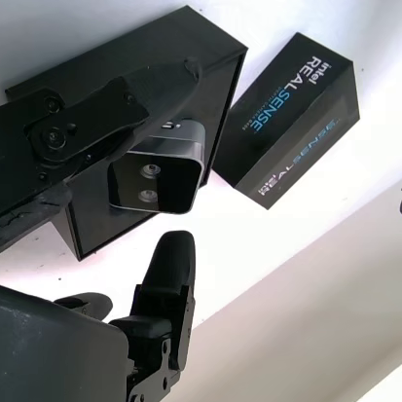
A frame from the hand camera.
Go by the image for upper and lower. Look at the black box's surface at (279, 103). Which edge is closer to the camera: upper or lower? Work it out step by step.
Normal (right, down, forward): [-0.33, -0.14, -0.93]
Result: lower
